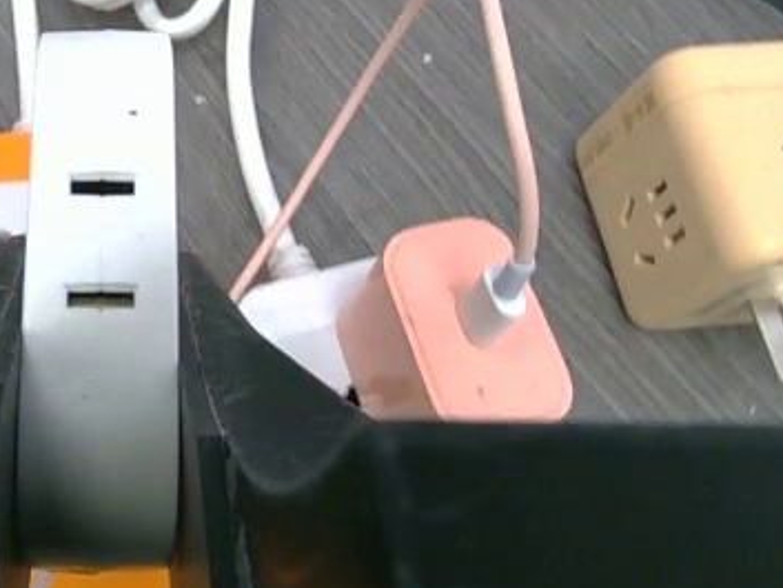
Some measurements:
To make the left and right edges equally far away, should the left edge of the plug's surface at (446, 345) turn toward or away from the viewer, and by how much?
Turn it away from the viewer by 13°
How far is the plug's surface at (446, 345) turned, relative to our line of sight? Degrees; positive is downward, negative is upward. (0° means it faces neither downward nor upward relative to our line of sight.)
-16
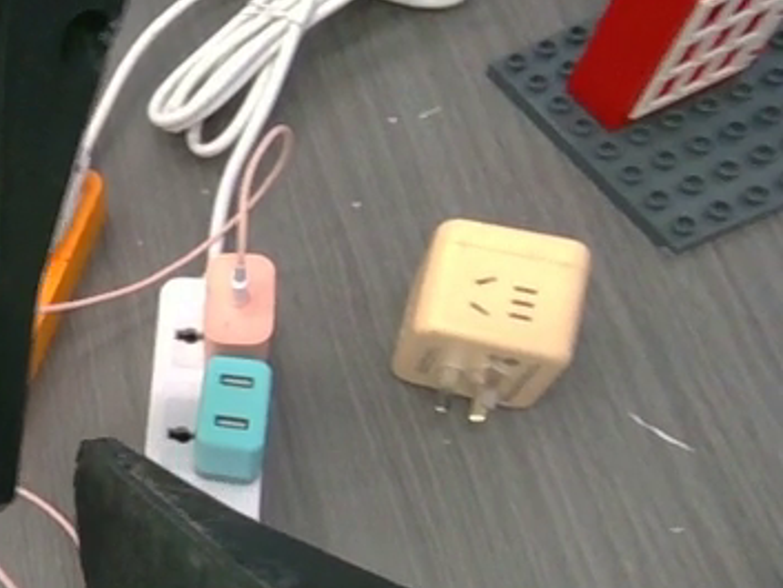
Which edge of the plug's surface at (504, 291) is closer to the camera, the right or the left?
Left
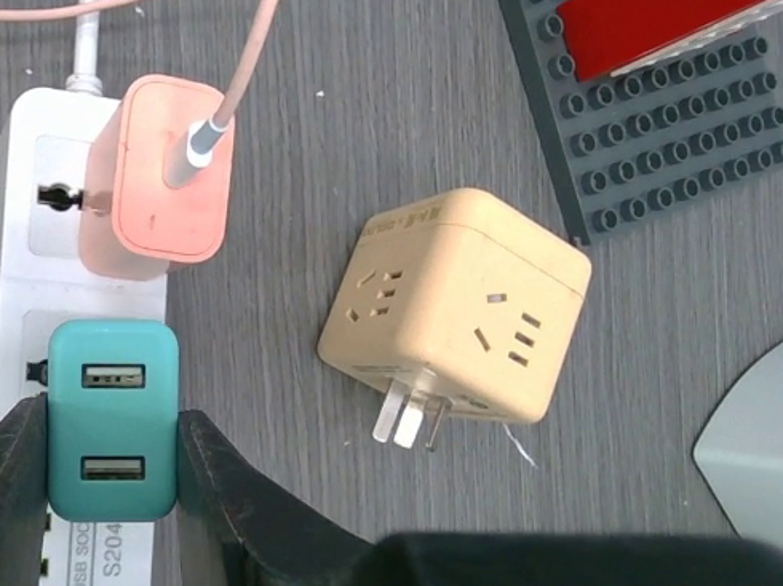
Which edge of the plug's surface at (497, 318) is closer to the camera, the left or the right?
Left
